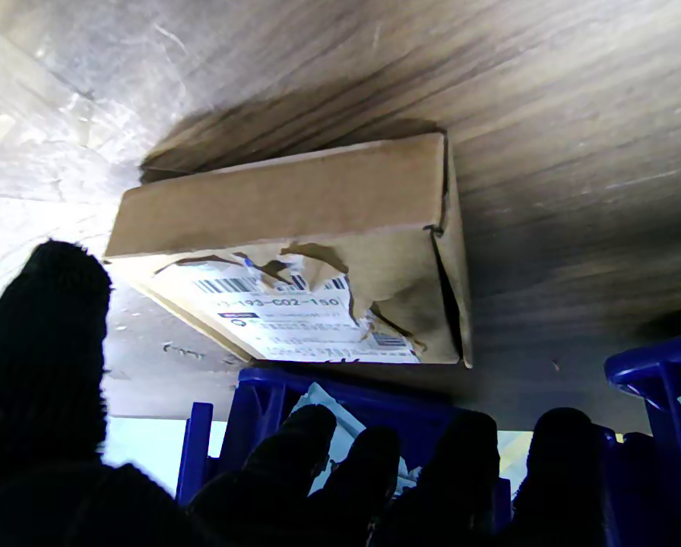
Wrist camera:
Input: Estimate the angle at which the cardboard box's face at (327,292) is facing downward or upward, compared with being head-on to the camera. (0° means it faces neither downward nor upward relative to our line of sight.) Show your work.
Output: Normal (right, down, forward): [-0.10, 0.85, -0.52]
Result: down by 61°
